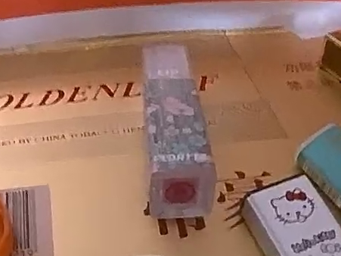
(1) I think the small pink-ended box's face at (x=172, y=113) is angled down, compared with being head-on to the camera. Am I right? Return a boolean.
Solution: false
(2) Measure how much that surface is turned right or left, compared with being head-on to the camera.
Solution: 4° right
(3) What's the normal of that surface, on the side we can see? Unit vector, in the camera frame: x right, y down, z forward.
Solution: x=0.04, y=-0.79, z=-0.62
